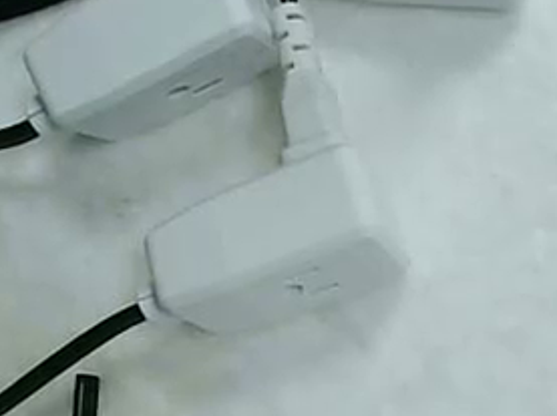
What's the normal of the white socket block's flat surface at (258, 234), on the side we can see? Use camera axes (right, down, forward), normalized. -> [-0.35, -0.27, -0.90]
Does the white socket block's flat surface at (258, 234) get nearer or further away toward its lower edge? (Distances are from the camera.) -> Nearer
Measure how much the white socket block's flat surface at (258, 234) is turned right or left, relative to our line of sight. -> Left by 23 degrees
